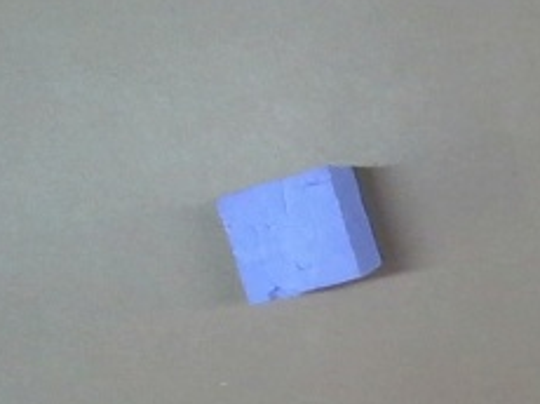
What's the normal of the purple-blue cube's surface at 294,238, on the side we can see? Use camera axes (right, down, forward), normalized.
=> [-0.30, 0.07, -0.95]
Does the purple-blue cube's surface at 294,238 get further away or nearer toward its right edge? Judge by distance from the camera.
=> Nearer
